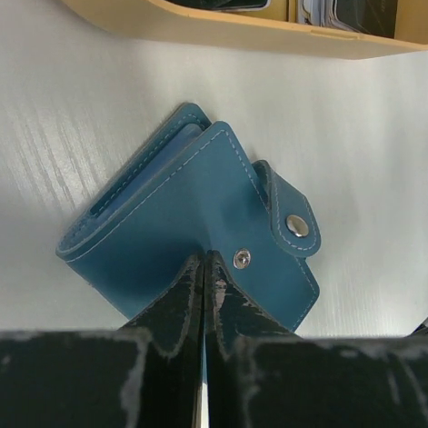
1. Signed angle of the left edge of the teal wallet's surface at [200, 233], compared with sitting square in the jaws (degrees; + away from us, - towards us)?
-29
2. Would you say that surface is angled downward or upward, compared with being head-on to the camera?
down
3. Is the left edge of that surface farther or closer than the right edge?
closer
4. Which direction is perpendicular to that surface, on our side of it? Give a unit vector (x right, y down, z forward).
(0.49, 0.18, -0.85)
